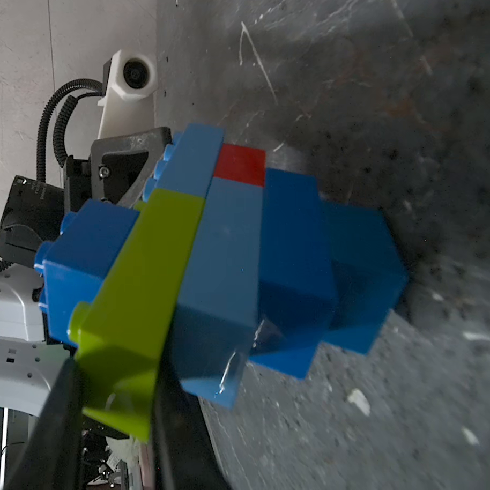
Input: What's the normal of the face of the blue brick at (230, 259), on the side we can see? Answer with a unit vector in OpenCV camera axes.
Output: (0.17, -0.76, -0.63)
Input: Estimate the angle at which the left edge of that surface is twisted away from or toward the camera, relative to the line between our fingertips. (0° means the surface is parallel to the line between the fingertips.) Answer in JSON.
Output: {"direction": "away", "degrees": 1}
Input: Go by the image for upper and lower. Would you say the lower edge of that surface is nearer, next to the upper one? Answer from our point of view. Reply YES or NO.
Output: YES
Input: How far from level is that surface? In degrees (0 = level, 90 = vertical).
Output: 90 deg
